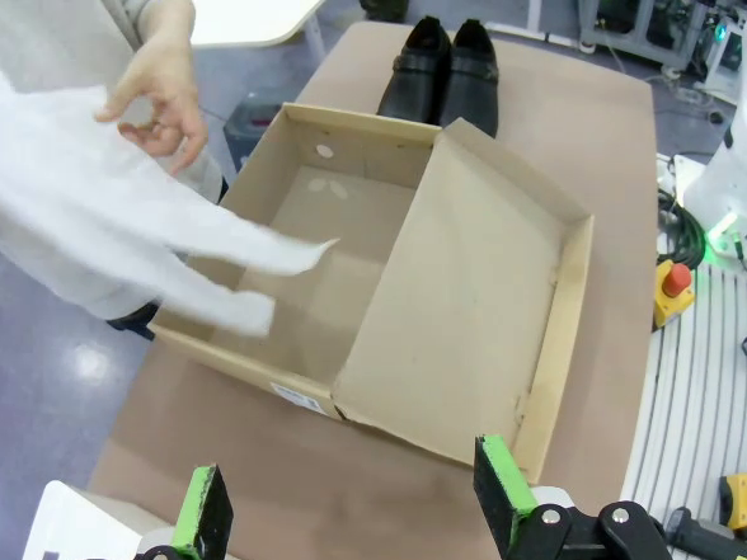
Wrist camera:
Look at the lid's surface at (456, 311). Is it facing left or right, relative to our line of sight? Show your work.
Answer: Normal (right, down, forward): x=0.45, y=-0.22, z=-0.86
Result: Right.
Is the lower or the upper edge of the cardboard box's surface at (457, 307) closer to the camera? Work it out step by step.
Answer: Normal (right, down, forward): x=0.46, y=-0.22, z=-0.86
Result: The lower edge.
